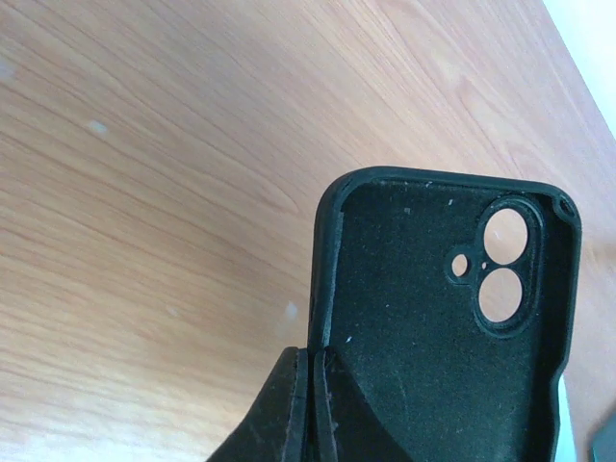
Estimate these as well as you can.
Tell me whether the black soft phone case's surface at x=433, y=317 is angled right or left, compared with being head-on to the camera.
right
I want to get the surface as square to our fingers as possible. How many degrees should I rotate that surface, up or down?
turn it down by 20°
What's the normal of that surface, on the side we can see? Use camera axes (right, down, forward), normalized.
[0.34, 0.06, -0.94]
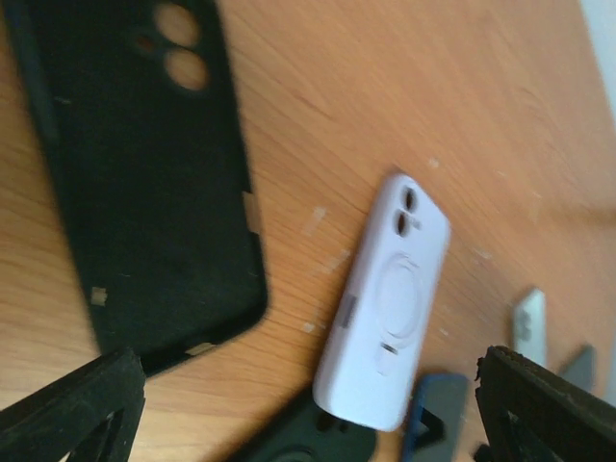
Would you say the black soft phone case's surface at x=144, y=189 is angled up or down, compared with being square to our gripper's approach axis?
up
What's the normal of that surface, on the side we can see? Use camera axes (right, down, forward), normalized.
[0.64, 0.07, -0.77]
